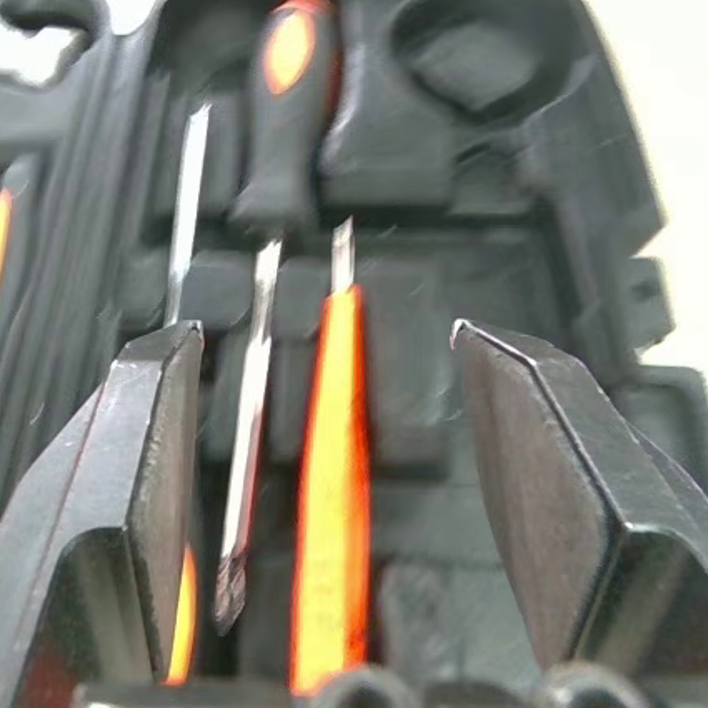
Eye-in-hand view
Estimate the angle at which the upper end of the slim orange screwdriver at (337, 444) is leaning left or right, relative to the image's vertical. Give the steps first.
Ends: upper (344, 220); lower (327, 697)
Result: 2 degrees right

